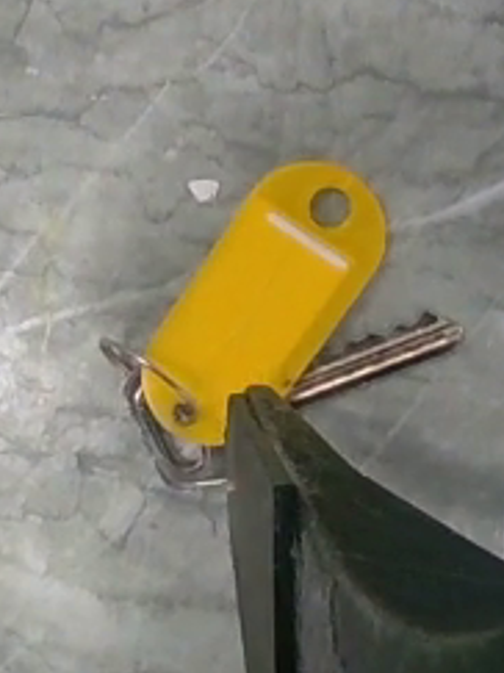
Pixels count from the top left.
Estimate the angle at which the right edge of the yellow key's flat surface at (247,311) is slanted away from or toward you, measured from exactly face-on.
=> Toward by 7°
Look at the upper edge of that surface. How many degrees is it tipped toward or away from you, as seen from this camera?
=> Toward by 13°
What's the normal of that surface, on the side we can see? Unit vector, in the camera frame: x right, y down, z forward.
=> (-0.12, 0.24, -0.96)
